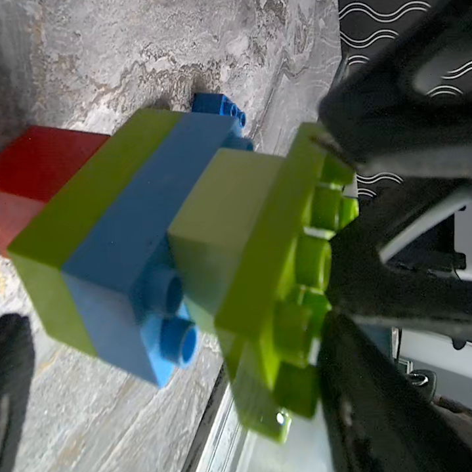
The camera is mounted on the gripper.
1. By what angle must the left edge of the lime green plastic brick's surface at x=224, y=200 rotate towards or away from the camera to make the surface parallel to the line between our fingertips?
turn it towards the camera by 12°
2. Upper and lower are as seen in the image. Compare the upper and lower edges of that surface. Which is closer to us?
the lower edge
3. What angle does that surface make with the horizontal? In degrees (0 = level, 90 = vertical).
88°
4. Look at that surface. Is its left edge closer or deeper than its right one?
deeper
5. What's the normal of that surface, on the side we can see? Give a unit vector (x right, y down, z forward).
(-0.14, -0.67, -0.73)
